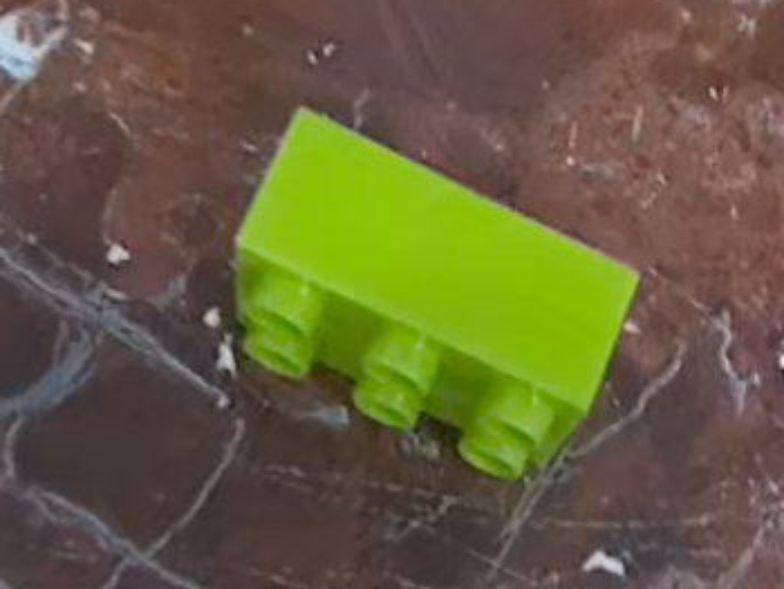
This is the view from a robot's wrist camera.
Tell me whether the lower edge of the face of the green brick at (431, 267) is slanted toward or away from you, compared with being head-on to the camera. Toward me.
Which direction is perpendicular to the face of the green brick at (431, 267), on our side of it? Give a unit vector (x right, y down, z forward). (0.08, -0.31, -0.95)
